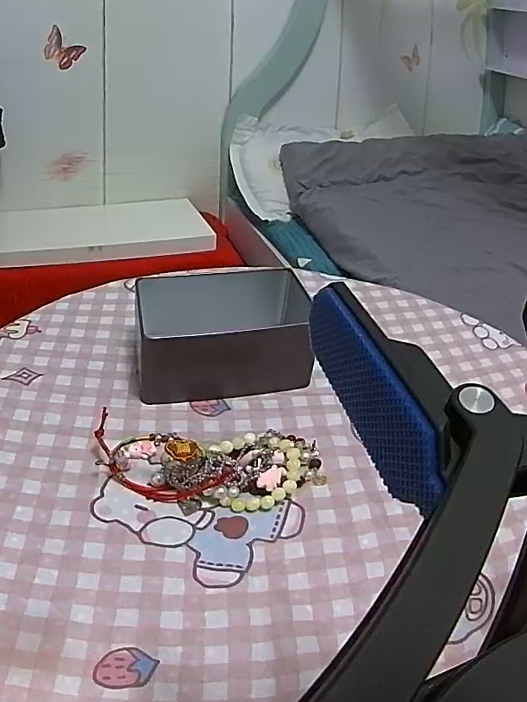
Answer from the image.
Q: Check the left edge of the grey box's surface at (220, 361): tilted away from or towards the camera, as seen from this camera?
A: Towards the camera
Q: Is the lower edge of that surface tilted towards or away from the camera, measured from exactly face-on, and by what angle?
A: Away from the camera by 38 degrees
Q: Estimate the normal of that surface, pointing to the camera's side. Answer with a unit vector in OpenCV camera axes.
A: (0.27, 0.59, -0.76)
